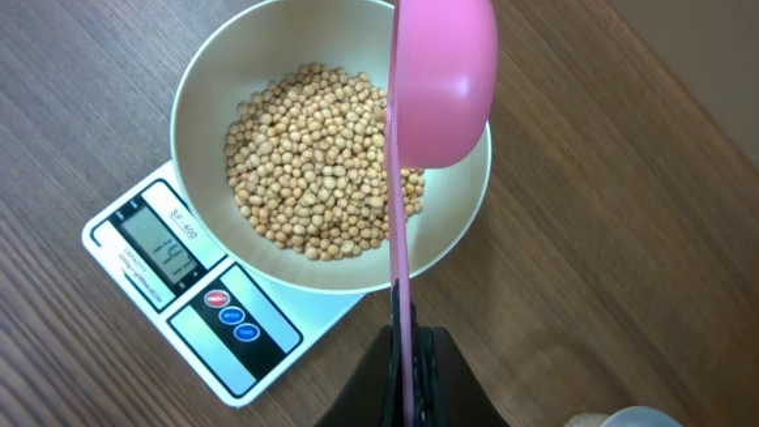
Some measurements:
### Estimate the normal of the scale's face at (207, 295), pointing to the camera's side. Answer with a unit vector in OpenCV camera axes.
(0.07, -0.07, -1.00)

